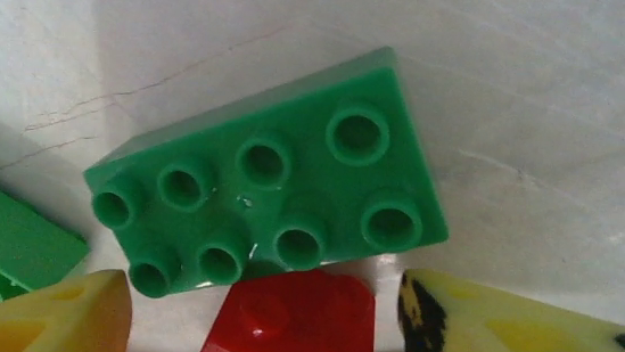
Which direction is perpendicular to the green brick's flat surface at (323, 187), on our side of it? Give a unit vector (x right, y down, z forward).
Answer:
[-0.19, 0.39, -0.90]
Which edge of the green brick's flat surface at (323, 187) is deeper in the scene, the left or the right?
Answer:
The left edge
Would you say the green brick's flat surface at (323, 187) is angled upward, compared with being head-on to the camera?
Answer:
Nope
